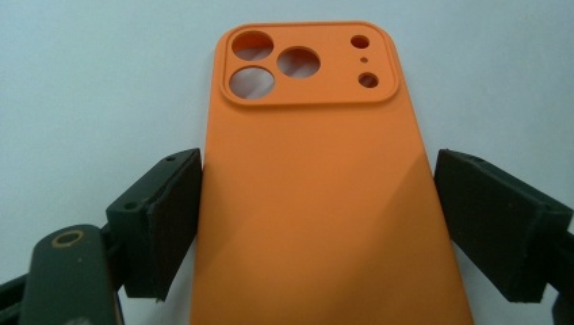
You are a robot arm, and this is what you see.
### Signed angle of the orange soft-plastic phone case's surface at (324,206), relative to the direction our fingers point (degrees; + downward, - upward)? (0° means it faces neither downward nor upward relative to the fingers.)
-41

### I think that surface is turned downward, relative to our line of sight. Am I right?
no

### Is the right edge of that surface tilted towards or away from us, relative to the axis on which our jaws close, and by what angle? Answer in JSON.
{"direction": "towards", "degrees": 1}

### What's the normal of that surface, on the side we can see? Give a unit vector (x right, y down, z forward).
(-0.02, -0.39, -0.92)

